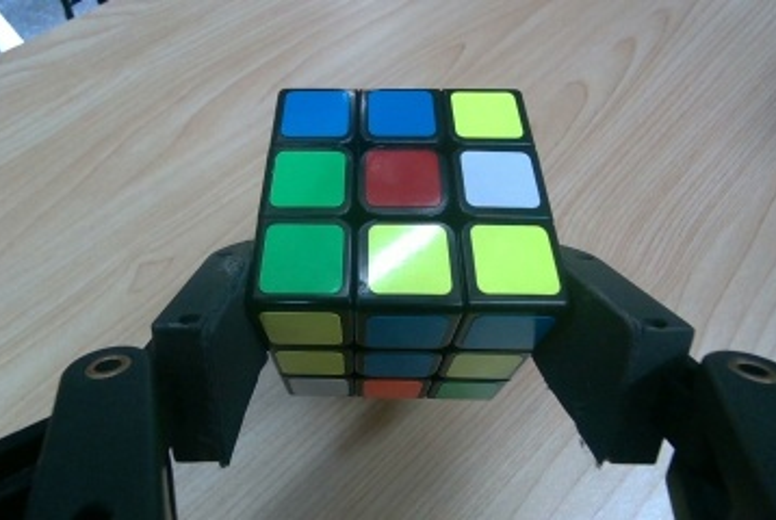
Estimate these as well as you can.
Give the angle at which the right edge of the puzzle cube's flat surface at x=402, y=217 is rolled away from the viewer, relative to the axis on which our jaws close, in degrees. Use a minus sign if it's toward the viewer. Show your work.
Normal (right, down, forward): (0.05, -0.48, -0.88)
Line between the fingertips: (1.00, 0.00, 0.07)
Result: 0
